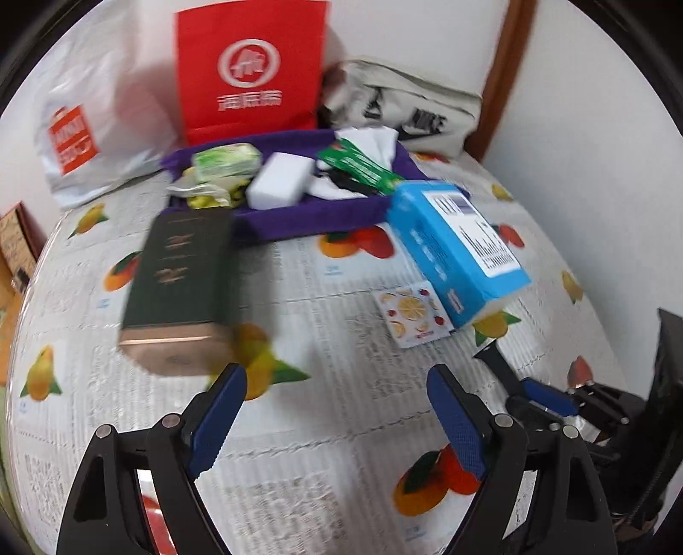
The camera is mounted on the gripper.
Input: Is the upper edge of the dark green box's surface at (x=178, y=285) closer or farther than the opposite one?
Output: Farther
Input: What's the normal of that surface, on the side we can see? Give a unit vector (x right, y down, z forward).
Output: [0.16, -0.61, -0.78]
